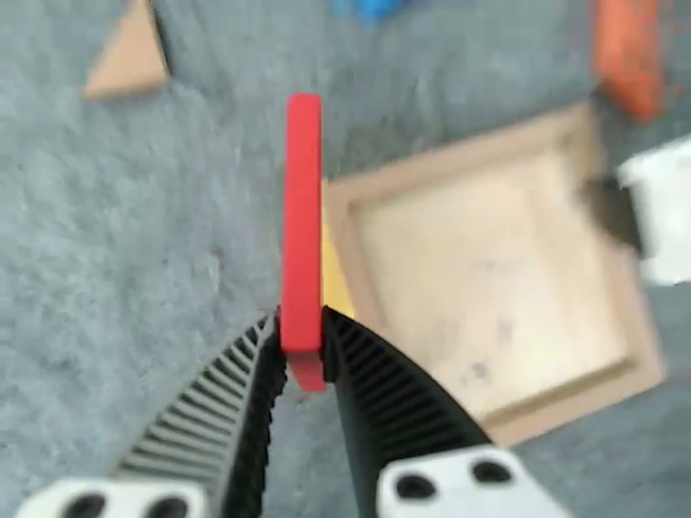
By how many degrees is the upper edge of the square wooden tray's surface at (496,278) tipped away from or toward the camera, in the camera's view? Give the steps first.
Normal (right, down, forward): x=0.01, y=0.09, z=-1.00
Result: Toward by 8 deg.
